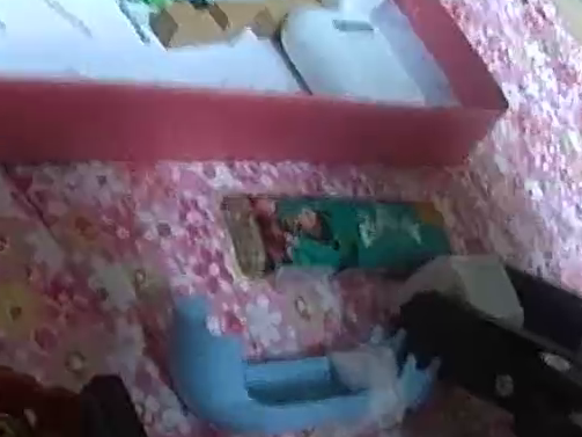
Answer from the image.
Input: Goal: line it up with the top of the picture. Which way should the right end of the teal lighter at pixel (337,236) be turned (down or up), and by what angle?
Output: 0°
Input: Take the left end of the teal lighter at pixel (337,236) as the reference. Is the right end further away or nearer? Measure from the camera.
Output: further away
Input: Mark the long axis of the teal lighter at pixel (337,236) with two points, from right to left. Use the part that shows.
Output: (452,236) and (220,234)
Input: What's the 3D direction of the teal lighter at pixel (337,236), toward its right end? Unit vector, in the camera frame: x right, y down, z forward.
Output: x=0.80, y=0.02, z=0.60
